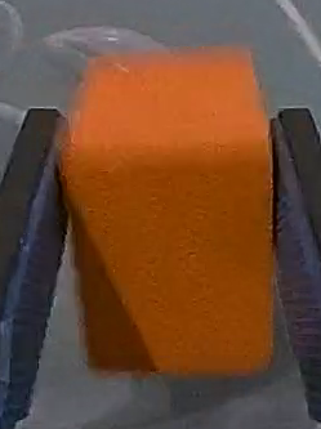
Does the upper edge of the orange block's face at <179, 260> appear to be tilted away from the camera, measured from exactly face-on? nope
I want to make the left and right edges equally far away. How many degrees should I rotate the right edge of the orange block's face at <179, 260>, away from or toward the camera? 0°
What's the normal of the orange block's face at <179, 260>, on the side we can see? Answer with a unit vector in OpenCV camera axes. (-0.02, 0.57, -0.82)
